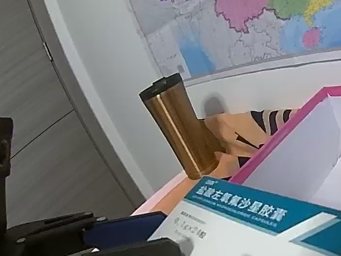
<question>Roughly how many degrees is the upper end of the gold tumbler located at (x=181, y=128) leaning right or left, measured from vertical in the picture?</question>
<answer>Left by 28 deg.</answer>
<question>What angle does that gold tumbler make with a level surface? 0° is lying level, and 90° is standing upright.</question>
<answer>88 deg.</answer>
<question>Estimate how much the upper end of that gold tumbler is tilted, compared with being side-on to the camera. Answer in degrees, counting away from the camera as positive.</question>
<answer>-18</answer>
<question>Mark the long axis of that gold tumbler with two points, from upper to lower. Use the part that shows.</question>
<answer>(x=157, y=81) and (x=207, y=175)</answer>
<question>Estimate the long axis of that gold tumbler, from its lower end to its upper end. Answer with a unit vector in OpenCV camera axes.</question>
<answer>x=-0.48, y=-0.83, z=-0.28</answer>
